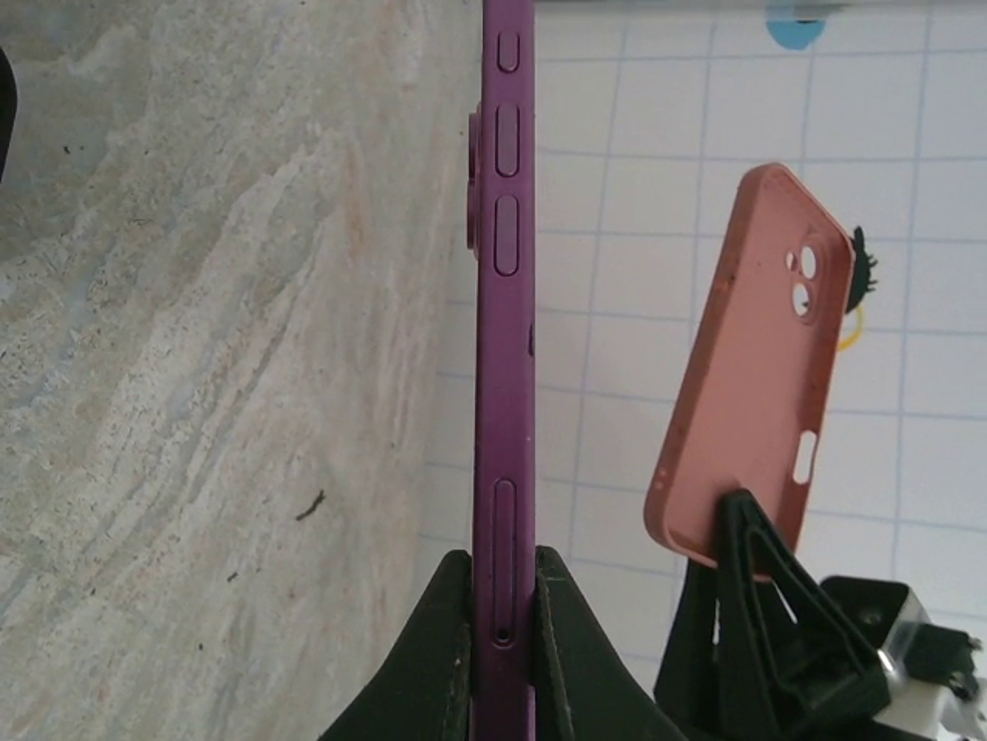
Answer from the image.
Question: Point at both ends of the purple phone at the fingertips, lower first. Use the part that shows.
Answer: 503,740 and 507,0

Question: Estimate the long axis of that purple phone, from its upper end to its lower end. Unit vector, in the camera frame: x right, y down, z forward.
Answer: x=-0.01, y=0.99, z=-0.13

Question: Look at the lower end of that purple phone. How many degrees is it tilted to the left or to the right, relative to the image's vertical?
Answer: 0 degrees.

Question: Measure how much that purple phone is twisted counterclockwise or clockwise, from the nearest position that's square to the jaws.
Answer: CW by 1 degree.

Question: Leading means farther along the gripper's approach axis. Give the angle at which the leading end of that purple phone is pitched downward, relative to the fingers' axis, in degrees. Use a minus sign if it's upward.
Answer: -55

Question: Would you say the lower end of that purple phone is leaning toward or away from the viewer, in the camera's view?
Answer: Toward.

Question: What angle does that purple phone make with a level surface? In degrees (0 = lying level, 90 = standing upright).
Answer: 6 degrees.

